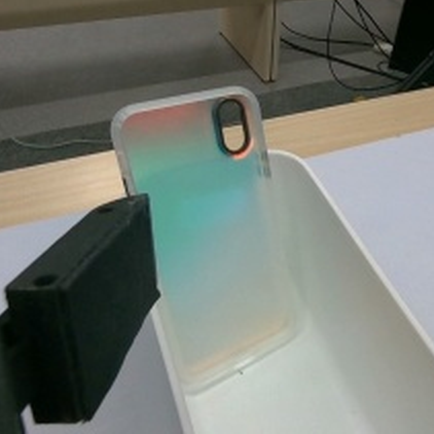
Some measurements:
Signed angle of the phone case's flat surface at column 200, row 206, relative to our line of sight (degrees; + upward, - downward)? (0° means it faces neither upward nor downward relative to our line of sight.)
-20
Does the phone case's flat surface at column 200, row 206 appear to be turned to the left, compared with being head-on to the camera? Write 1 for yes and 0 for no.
0
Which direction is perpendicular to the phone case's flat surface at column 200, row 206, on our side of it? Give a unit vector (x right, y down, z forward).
[0.41, 0.34, -0.84]
